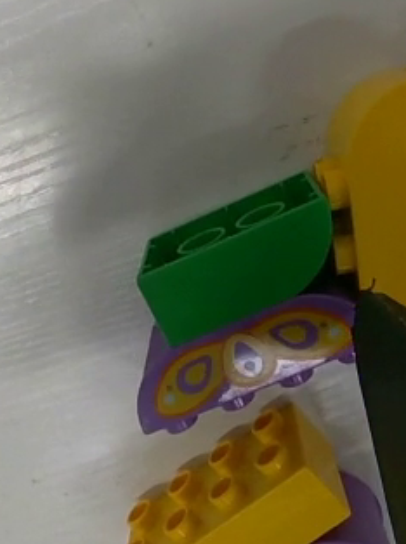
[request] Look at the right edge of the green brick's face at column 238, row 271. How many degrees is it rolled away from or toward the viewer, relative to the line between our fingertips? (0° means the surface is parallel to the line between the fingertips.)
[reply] toward by 1 degree
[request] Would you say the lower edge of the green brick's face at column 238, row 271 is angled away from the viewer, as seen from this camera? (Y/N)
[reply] Y
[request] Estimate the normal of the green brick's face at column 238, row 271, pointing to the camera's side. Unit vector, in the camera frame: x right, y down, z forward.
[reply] x=-0.02, y=0.31, z=-0.95
